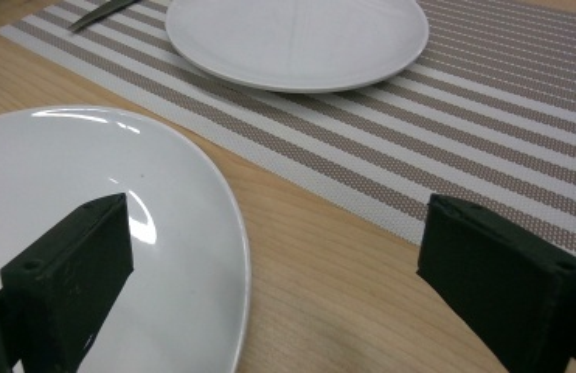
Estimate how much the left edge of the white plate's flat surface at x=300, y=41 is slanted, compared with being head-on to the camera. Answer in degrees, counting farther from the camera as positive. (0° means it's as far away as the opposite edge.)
-7
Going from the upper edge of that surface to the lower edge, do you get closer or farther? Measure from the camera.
Closer.
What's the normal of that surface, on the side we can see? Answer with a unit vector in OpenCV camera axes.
(0.06, -0.62, -0.78)
